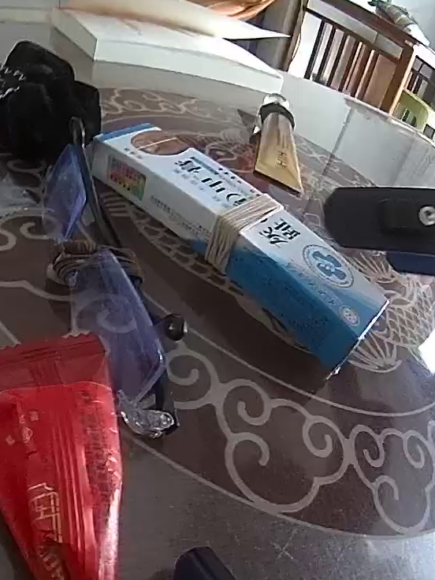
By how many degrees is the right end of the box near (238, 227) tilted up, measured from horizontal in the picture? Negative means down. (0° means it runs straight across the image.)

-39

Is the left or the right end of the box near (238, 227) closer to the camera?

right

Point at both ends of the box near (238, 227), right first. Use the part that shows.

(360, 342) and (100, 132)

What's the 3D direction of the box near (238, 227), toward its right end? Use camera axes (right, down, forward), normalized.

(0.71, 0.63, -0.31)

